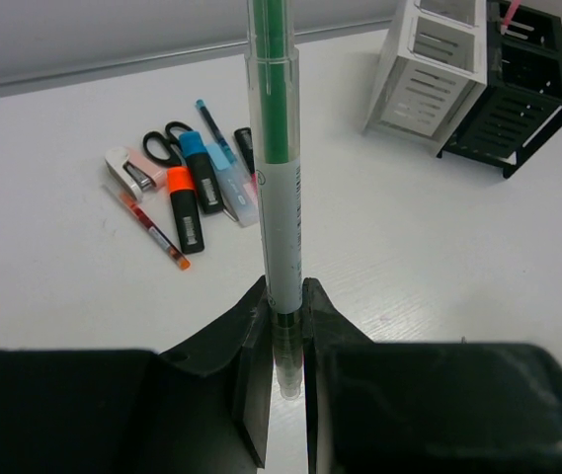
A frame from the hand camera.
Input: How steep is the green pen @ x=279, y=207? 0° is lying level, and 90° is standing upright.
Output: 65°
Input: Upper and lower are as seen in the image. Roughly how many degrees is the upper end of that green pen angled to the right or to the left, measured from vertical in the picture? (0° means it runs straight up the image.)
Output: 3° to the left
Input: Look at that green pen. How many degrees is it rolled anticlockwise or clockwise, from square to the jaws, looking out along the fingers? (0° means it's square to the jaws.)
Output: 0°
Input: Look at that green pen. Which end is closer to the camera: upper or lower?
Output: the upper end
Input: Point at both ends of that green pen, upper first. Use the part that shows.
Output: x=269, y=0 and x=290, y=398
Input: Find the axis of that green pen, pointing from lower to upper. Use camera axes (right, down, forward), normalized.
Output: [-0.04, -0.79, -0.62]
